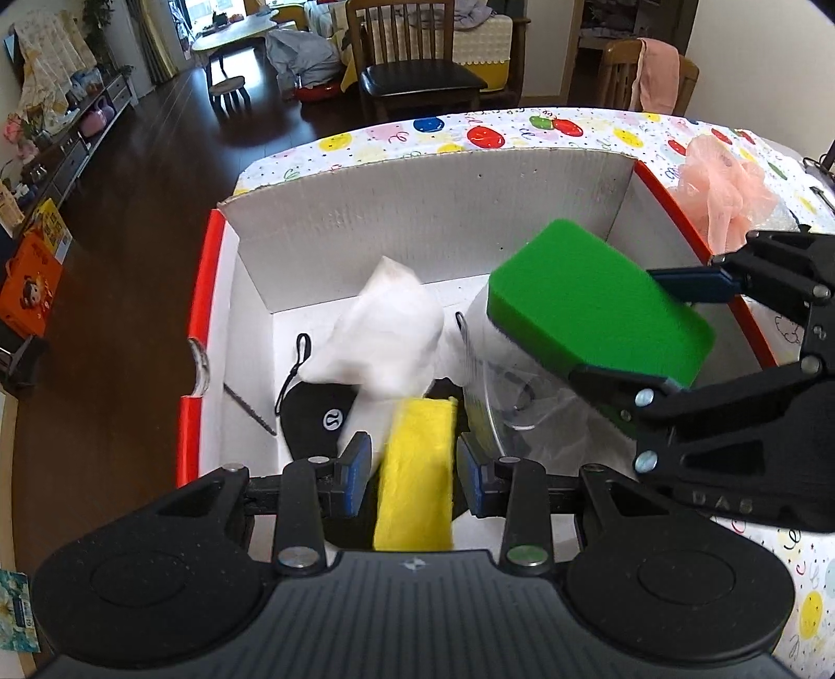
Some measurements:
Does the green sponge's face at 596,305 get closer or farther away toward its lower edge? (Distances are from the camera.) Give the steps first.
Normal (right, down, forward): (-0.11, -0.47, -0.88)
Result: closer
